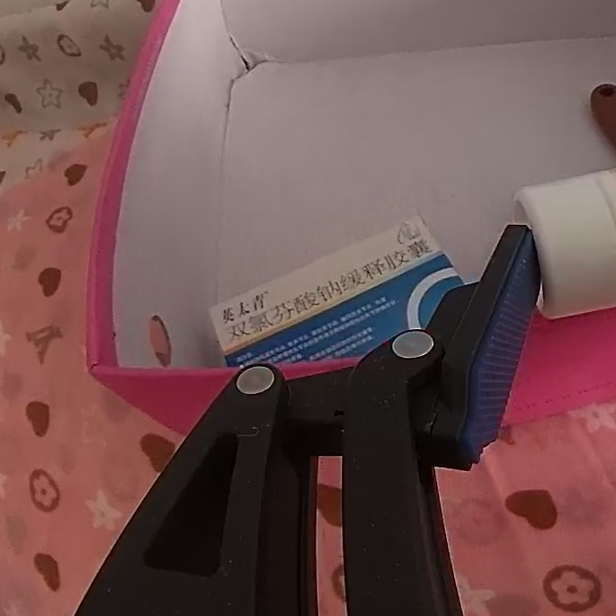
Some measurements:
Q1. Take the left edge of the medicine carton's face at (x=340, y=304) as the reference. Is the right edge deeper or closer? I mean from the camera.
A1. closer

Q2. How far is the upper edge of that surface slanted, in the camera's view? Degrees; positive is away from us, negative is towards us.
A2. 24

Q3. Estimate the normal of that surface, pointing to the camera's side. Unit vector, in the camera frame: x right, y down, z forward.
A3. [-0.19, -0.40, -0.90]

